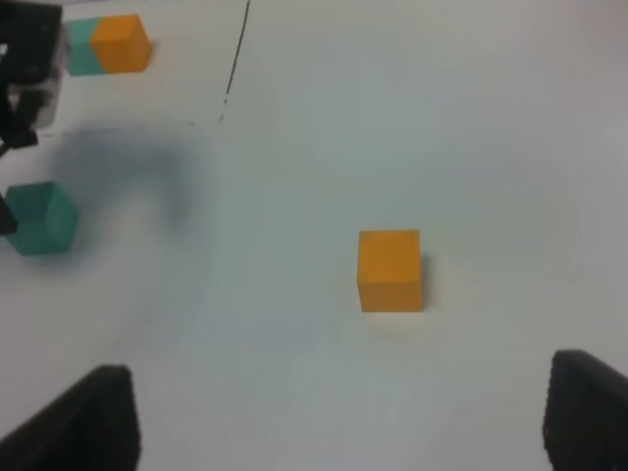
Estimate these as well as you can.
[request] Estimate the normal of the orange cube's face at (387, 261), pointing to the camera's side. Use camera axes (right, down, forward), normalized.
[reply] [-0.14, -0.60, -0.78]
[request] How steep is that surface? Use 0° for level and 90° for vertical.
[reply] 1 degree.
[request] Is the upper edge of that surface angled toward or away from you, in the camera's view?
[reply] Away.
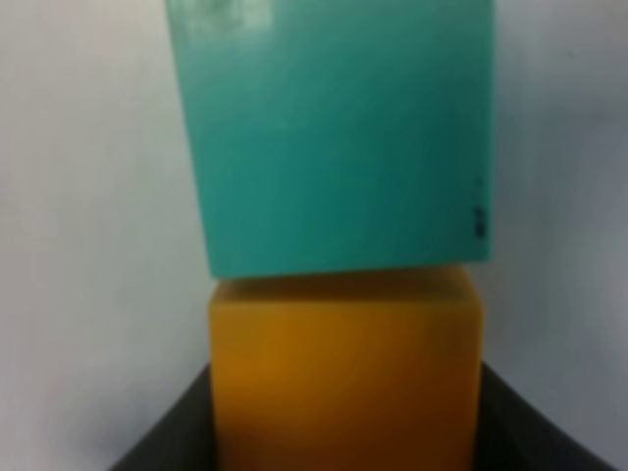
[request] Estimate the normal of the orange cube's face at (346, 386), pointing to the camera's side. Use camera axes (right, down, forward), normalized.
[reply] [-0.01, 0.26, -0.97]
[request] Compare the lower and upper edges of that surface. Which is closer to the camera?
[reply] Upper.
